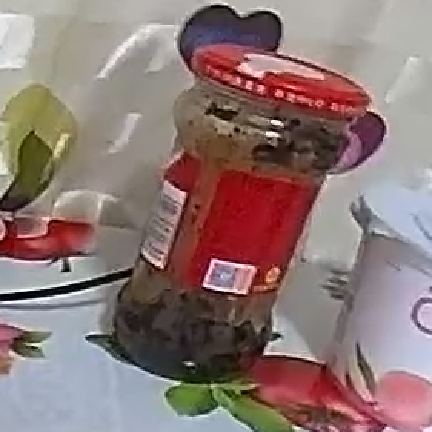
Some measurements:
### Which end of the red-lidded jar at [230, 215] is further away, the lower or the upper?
The lower end.

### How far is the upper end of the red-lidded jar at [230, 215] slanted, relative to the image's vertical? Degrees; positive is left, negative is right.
-20

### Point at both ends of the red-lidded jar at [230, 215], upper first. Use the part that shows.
[294, 57] and [174, 379]

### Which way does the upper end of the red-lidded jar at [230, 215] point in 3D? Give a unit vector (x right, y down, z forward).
x=0.28, y=-0.90, z=-0.32

